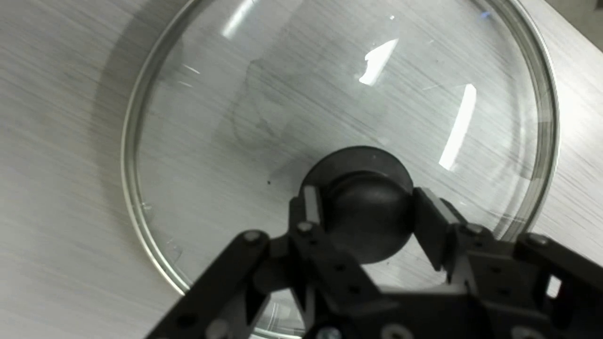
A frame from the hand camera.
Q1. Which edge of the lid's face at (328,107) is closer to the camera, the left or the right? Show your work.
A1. Normal (right, down, forward): (0.07, 0.34, -0.94)
Result: Left

